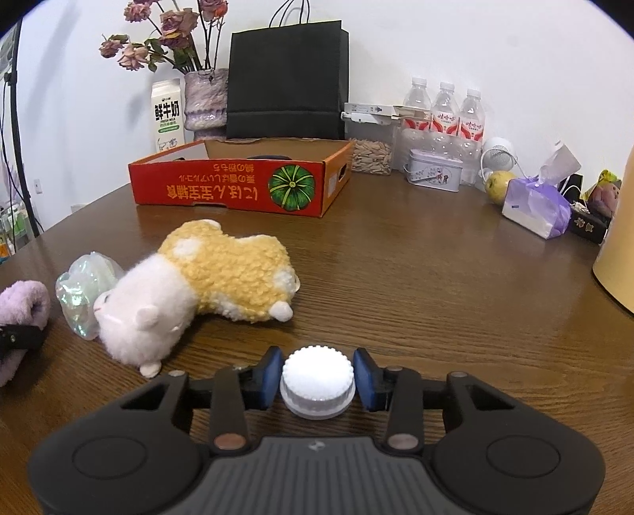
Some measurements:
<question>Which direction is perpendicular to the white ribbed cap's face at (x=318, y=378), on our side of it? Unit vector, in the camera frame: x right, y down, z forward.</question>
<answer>[0.03, -0.85, -0.52]</answer>
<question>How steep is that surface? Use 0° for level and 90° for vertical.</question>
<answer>1 deg</answer>
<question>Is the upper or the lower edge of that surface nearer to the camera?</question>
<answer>lower</answer>
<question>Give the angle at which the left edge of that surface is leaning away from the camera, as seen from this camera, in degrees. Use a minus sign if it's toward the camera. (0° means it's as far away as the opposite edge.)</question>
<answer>-2</answer>
